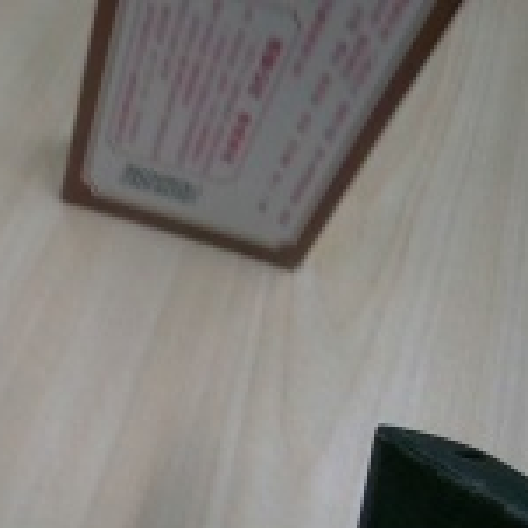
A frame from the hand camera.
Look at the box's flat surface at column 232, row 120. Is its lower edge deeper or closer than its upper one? deeper
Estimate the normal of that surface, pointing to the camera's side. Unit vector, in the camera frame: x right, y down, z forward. (-0.11, 0.70, -0.71)
